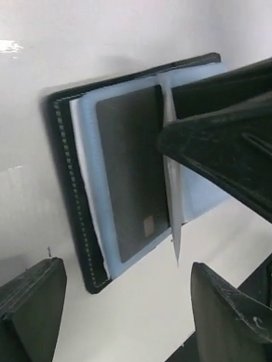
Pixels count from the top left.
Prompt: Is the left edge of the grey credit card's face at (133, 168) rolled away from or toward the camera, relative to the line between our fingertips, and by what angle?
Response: 50 degrees toward

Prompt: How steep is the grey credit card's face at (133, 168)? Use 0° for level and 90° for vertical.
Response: 1 degree

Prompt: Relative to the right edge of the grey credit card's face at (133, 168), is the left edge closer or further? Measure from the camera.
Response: closer

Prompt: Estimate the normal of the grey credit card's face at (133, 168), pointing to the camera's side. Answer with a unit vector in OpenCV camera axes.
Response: [0.75, 0.10, -0.65]

